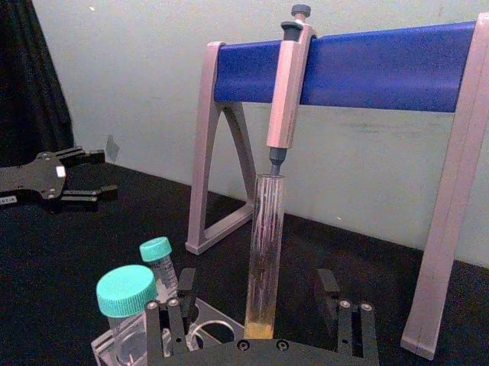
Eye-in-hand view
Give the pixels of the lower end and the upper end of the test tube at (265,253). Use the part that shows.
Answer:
(257,339) and (273,175)
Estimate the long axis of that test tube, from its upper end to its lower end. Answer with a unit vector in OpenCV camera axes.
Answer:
[-0.08, 0.98, 0.17]
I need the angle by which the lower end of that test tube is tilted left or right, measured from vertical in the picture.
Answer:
Left by 6°.
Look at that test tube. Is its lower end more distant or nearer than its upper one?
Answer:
More distant.
